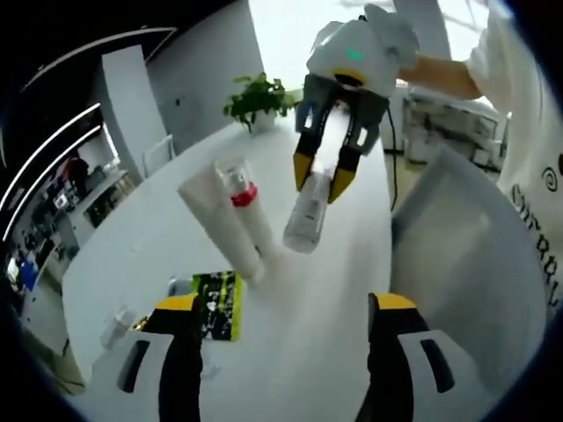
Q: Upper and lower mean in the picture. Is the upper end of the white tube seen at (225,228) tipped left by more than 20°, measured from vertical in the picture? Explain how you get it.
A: Ends: upper (194,175); lower (259,280)
Result: yep
